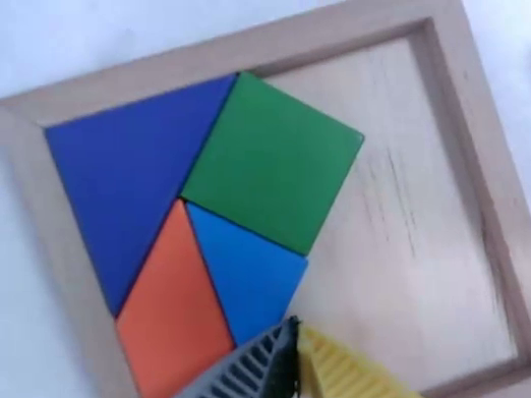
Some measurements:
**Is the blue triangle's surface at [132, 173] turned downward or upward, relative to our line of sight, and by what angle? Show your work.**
Normal (right, down, forward): x=-0.04, y=-0.06, z=-1.00
Result: up by 6 degrees

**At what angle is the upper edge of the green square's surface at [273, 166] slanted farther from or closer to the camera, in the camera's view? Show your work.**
Normal (right, down, forward): x=-0.01, y=-0.06, z=-1.00
Result: farther by 7 degrees

